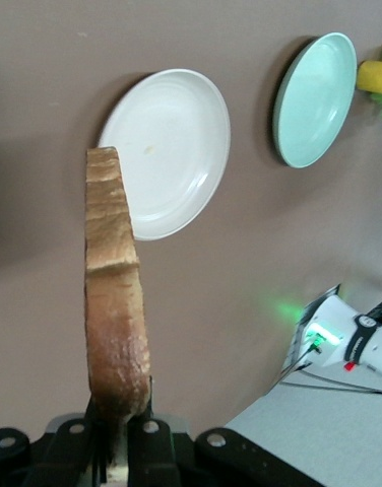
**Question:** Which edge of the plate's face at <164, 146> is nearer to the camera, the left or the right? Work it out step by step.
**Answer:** Normal (right, down, forward): (0.66, 0.40, -0.64)
Result: Left

